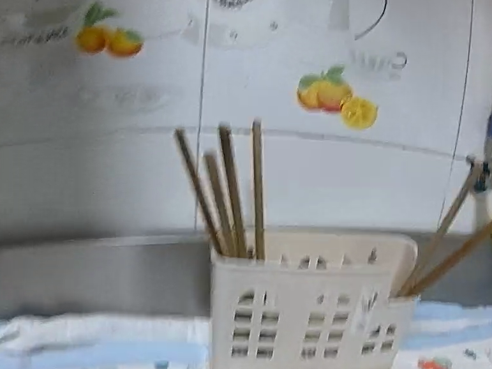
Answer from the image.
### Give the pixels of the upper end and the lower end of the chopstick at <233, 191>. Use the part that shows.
<224, 124> and <242, 258>

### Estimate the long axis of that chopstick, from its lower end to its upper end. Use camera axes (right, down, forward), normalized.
x=-0.10, y=-0.90, z=-0.41

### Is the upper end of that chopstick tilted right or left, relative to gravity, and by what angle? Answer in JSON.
{"direction": "left", "degrees": 11}

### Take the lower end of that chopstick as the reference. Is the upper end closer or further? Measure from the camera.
Closer.

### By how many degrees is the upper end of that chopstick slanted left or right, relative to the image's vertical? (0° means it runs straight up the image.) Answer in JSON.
{"direction": "left", "degrees": 8}

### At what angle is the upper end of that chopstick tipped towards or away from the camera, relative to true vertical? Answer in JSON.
{"direction": "towards", "degrees": 9}

